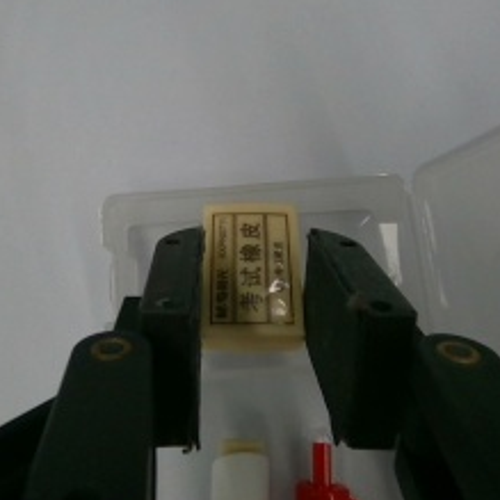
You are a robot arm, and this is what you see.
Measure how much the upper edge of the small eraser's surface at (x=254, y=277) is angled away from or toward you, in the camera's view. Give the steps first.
Normal (right, down, forward): x=0.02, y=-0.21, z=-0.98
Result: 9° away from me
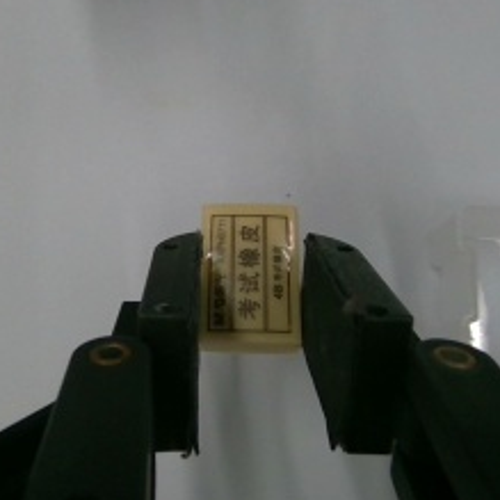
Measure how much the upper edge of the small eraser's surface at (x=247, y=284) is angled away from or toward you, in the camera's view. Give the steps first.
Normal (right, down, forward): x=0.03, y=-0.34, z=-0.94
Result: 16° away from me
